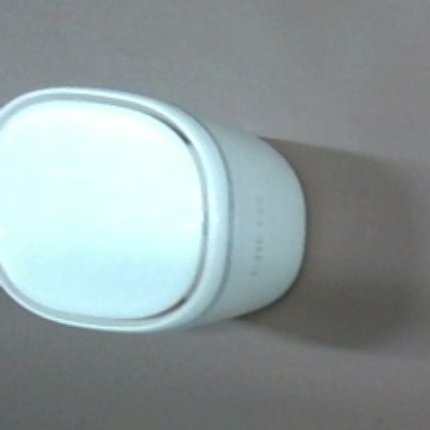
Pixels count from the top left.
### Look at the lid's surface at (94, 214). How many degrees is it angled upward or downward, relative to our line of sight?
Up by 1°

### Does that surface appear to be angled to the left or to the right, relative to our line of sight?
Left

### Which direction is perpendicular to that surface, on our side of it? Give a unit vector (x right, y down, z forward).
[-0.45, -0.03, -0.89]

